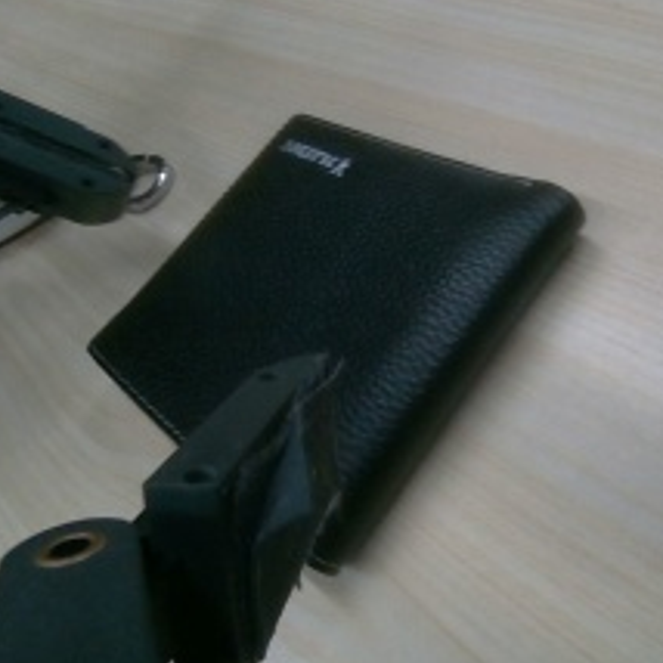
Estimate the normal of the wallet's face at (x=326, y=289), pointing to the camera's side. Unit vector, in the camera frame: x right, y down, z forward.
(-0.56, -0.44, -0.71)
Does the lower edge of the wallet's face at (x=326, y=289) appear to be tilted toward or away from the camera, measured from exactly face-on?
Toward.
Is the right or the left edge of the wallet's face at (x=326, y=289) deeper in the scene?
Left.
